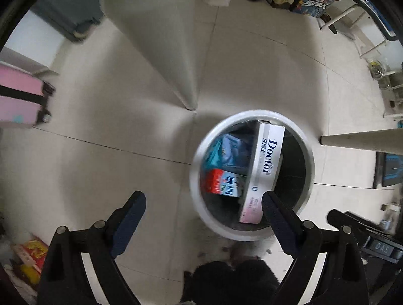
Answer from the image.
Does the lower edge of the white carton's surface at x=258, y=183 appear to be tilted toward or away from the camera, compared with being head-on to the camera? Away from the camera
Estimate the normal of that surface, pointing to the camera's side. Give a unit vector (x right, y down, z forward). x=-0.13, y=0.29, z=-0.95
